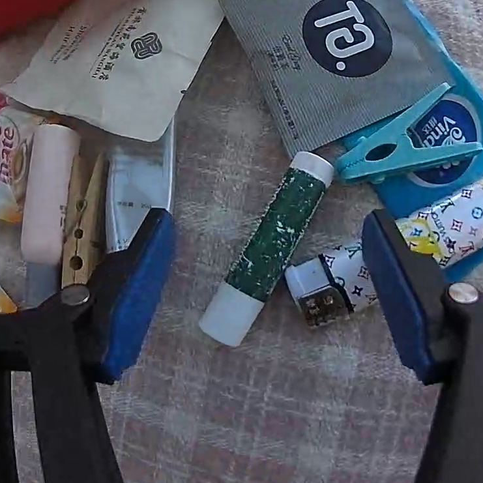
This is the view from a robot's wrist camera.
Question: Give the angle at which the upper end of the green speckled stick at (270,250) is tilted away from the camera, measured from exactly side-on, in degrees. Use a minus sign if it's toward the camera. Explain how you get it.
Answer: Ends: upper (319,155); lower (218,342)
Axis, lower to upper (right, down, forward): [0.48, -0.88, 0.02]
Result: 2

